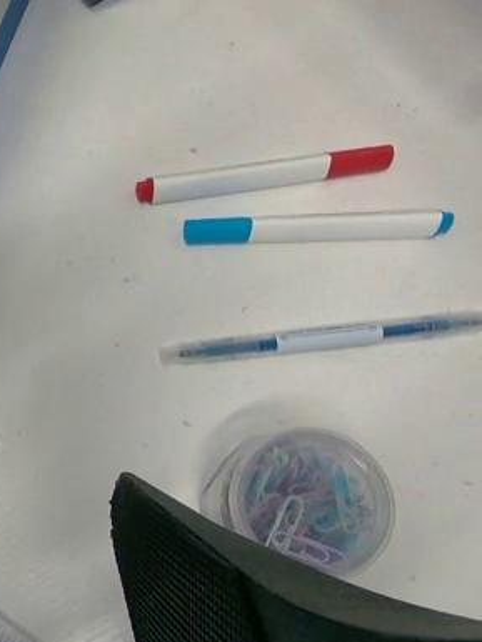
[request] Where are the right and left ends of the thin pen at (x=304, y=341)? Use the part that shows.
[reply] (x=481, y=321) and (x=160, y=357)
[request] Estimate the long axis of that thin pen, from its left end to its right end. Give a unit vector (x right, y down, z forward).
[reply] (0.95, -0.09, 0.30)
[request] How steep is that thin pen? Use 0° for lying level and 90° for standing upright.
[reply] 3 degrees
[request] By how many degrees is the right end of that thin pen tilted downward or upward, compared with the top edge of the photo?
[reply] 6 degrees up
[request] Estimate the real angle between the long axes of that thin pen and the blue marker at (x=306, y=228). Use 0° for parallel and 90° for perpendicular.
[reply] 6 degrees
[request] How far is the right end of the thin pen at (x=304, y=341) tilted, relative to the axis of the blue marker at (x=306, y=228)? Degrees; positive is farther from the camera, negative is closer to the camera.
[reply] -2
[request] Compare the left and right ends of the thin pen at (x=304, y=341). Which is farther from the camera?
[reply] right
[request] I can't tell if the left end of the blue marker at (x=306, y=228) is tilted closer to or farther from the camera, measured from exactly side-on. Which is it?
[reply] closer
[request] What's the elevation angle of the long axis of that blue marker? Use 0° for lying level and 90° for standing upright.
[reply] 0 degrees
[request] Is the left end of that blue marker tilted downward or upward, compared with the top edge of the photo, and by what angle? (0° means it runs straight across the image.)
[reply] 2 degrees down
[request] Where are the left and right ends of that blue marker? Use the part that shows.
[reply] (x=182, y=232) and (x=453, y=224)
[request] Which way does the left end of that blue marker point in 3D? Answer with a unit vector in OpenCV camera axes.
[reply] (-0.95, 0.00, -0.32)
